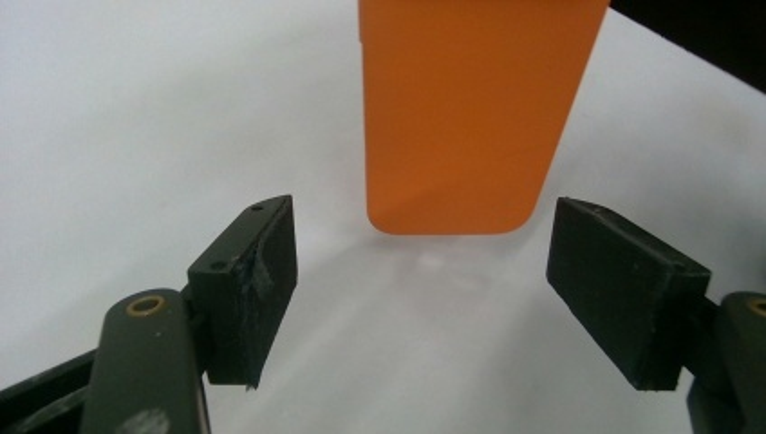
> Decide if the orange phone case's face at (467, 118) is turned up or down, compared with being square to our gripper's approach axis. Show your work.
Normal (right, down, forward): [-0.03, 0.69, -0.72]
Fingers: [0.00, -0.32, 0.95]
Result: Down.
